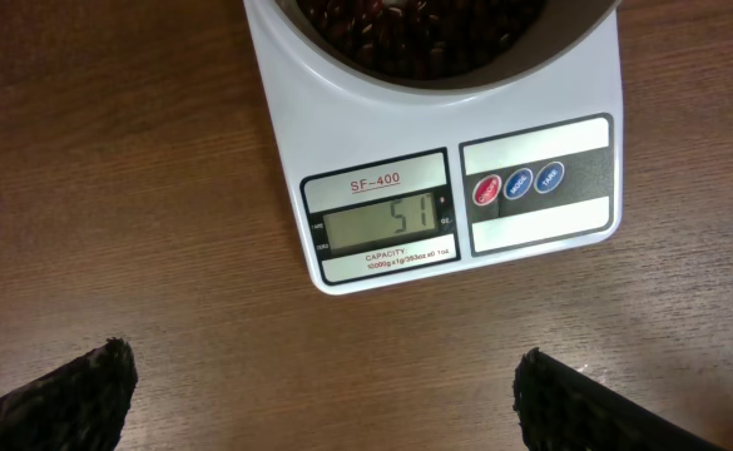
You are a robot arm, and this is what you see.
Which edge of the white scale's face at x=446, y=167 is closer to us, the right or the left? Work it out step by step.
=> Normal (right, down, forward): (0.08, 0.28, -0.96)
Result: Left
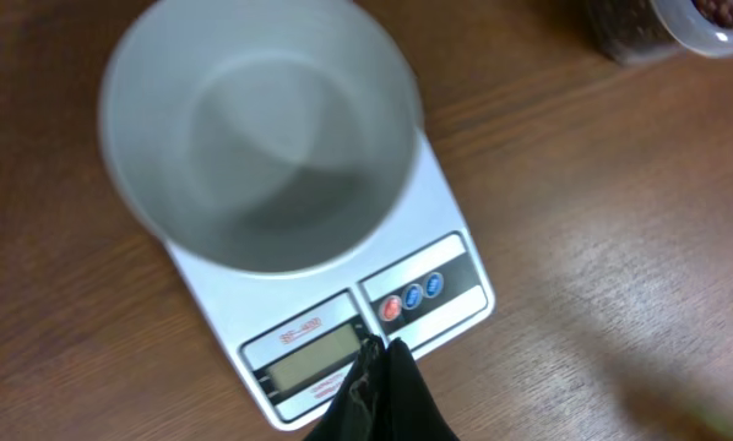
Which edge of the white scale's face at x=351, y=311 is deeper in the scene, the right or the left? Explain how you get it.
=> Normal (right, down, forward): (0.19, 0.10, -0.98)
Result: Right
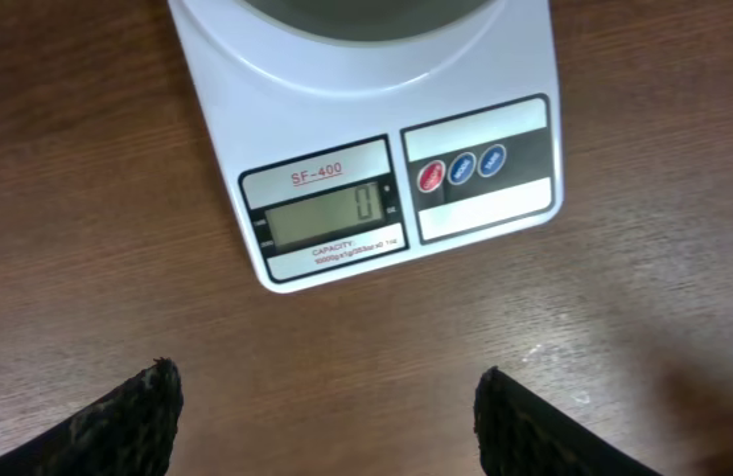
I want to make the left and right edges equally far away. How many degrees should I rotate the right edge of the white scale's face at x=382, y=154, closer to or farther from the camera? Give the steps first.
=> Normal (right, down, forward): (0.17, 0.34, -0.93)
Result: Turn it 12° closer to the camera
